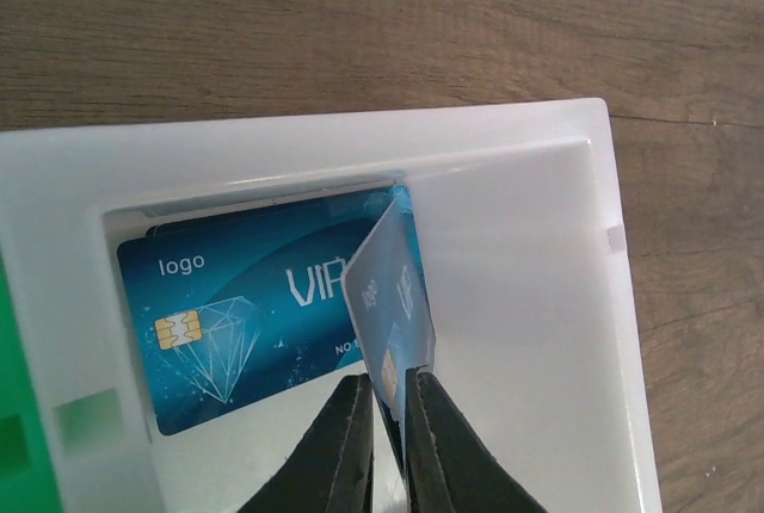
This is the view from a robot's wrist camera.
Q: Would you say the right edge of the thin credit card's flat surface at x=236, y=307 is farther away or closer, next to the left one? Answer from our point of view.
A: Farther away
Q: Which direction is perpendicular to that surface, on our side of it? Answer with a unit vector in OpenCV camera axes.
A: (0.52, 0.04, -0.85)
